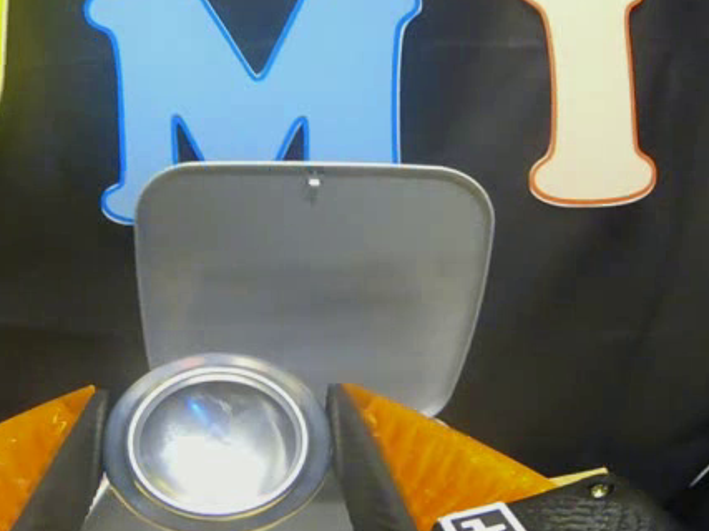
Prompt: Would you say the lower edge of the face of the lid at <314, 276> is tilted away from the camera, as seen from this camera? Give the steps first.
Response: Normal (right, down, forward): (0.08, 0.43, -0.90)
Result: yes

